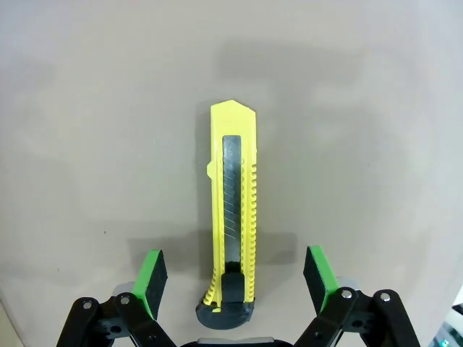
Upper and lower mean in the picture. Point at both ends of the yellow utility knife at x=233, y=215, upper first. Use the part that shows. x=233, y=100 and x=232, y=329
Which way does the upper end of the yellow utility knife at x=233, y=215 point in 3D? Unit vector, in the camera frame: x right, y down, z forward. (0.00, -0.98, -0.20)
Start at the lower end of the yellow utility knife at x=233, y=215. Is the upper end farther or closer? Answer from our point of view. Closer.
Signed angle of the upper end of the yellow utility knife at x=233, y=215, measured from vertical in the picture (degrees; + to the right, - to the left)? 0
